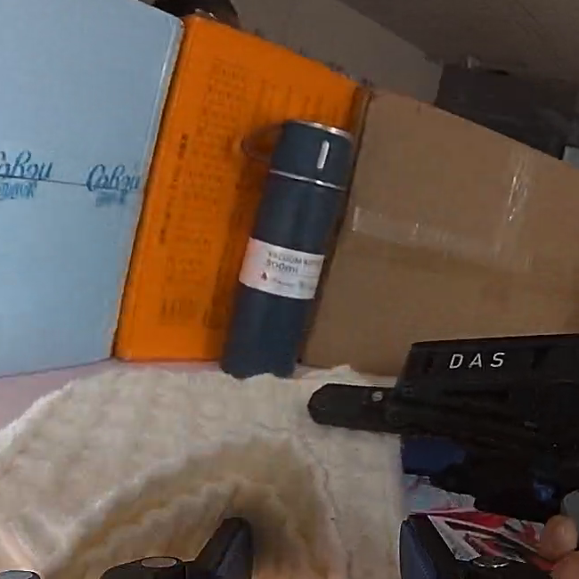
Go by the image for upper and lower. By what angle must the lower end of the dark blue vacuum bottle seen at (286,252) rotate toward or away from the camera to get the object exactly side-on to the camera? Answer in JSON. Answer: {"turn": "toward", "degrees": 7}
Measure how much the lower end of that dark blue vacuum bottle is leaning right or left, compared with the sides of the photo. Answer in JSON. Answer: {"direction": "left", "degrees": 15}
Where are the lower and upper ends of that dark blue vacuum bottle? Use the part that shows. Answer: (252,381) and (322,124)
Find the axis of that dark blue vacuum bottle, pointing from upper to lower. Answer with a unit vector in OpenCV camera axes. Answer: [-0.26, 0.95, 0.17]
